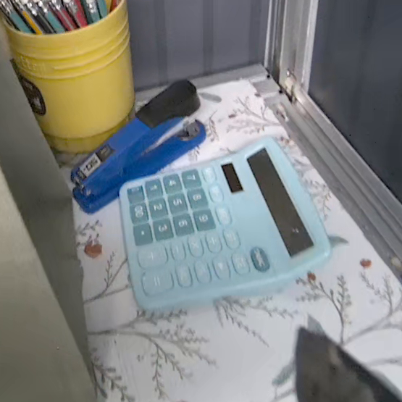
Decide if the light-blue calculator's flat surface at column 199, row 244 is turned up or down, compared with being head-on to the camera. Up.
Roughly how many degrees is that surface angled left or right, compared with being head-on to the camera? Left by 9 degrees.
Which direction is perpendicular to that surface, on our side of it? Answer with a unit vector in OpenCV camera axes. x=-0.13, y=-0.61, z=-0.78
